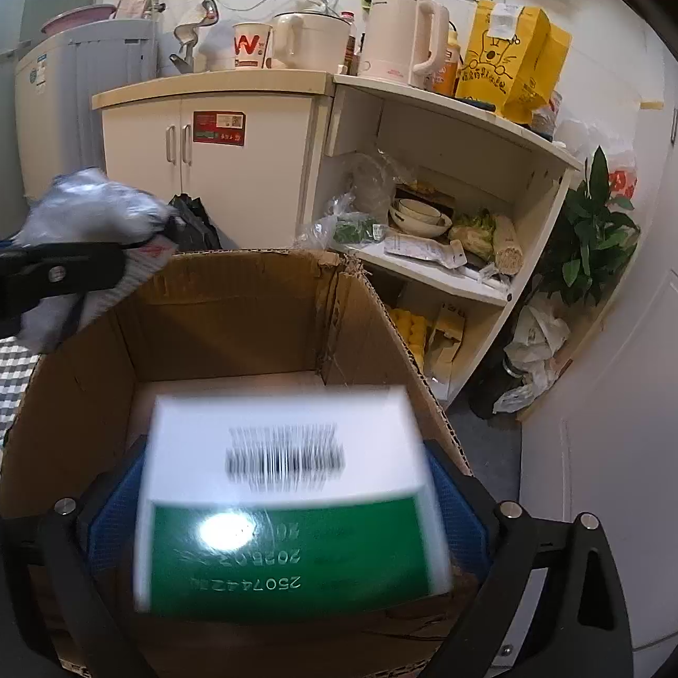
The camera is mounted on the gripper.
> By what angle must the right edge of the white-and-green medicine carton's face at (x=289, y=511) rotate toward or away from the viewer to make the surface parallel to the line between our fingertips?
0°.
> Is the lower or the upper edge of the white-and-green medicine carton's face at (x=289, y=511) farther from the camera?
Upper.
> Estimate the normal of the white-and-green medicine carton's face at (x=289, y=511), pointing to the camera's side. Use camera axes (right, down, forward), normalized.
[0.12, -0.65, -0.75]
